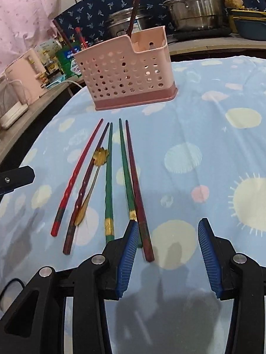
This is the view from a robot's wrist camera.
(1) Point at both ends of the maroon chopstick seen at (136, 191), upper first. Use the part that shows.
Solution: (126, 120) and (150, 262)
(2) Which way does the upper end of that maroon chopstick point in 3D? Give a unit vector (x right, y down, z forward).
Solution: x=-0.11, y=-0.71, z=0.70
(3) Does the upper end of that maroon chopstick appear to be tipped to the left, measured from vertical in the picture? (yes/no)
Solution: yes
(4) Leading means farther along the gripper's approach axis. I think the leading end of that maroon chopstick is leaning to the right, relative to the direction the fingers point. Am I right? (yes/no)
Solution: no
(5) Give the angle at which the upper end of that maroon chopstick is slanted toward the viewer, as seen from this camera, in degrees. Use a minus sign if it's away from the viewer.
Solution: -48
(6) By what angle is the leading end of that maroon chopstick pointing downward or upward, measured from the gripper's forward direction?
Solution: 33° upward
